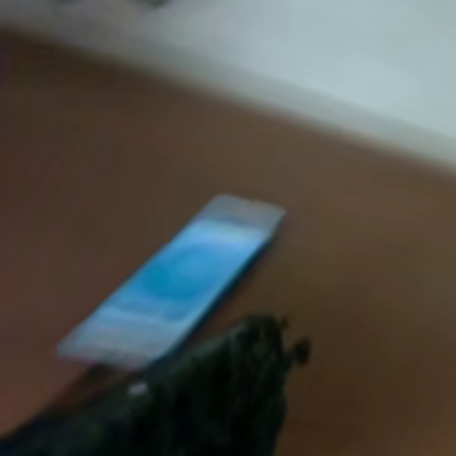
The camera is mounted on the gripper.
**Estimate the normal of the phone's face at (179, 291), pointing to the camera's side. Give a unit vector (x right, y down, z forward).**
[-0.10, -0.78, -0.62]

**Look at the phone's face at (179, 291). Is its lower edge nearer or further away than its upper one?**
nearer

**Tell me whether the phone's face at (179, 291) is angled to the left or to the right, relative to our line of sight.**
left

